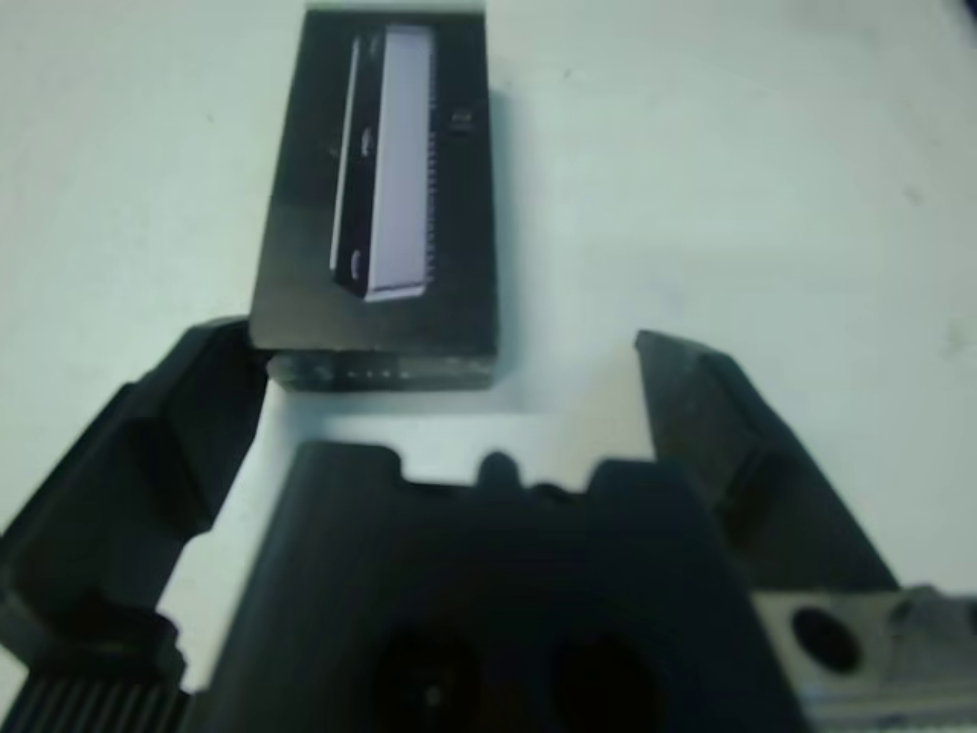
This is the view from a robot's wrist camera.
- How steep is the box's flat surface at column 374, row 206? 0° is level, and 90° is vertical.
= 1°
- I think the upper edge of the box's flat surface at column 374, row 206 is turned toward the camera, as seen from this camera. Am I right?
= No
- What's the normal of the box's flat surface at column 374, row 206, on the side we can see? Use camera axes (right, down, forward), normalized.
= (0.06, -0.35, -0.94)
